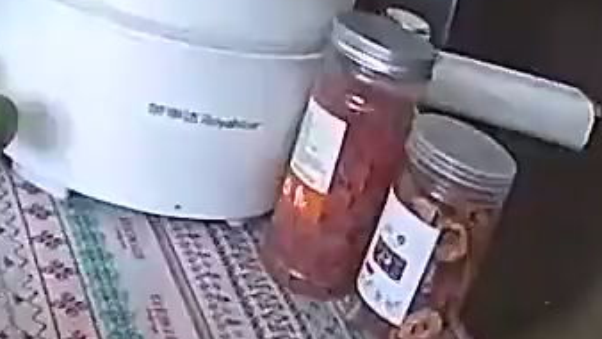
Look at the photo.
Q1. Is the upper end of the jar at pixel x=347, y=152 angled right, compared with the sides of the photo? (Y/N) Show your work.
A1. Ends: upper x=387, y=15; lower x=300, y=288
Result: Y

